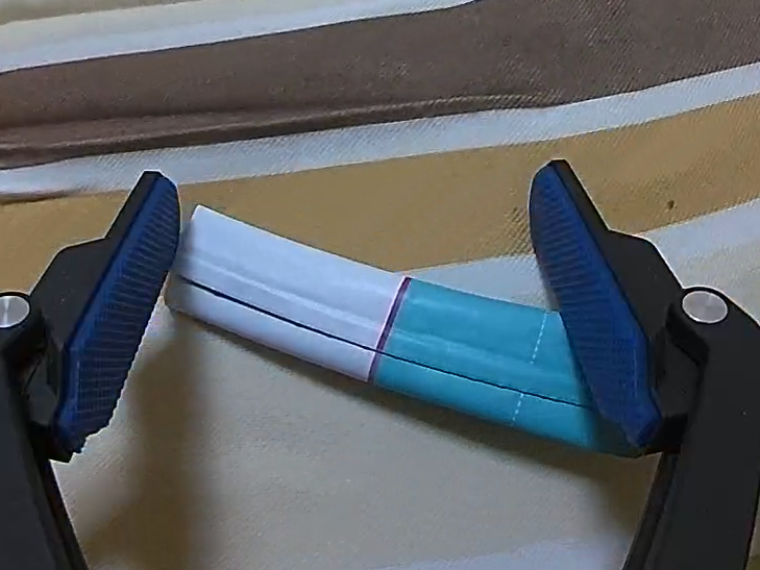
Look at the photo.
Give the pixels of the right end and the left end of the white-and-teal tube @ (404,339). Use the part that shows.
(638,408) and (179,242)

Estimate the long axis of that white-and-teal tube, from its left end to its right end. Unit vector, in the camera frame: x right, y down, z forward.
(0.91, 0.35, -0.21)

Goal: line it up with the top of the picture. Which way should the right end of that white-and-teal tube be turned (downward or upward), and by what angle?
turn it up by 20 deg

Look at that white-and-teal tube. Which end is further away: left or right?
left

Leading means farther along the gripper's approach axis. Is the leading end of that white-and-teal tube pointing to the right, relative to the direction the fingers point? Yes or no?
no

